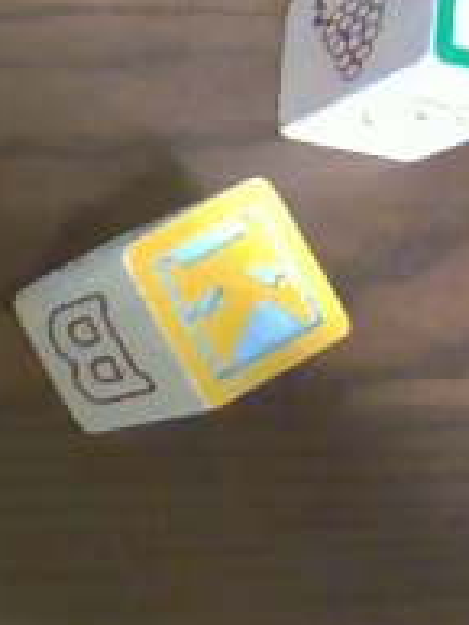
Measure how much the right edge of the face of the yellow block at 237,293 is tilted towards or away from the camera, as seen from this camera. 42° away.
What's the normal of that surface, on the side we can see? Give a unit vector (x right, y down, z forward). (0.64, -0.22, -0.73)
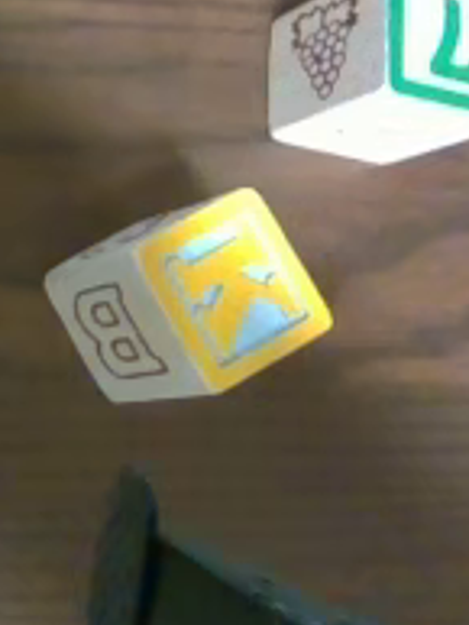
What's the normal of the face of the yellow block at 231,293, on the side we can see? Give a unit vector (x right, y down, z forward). (0.62, -0.16, -0.76)
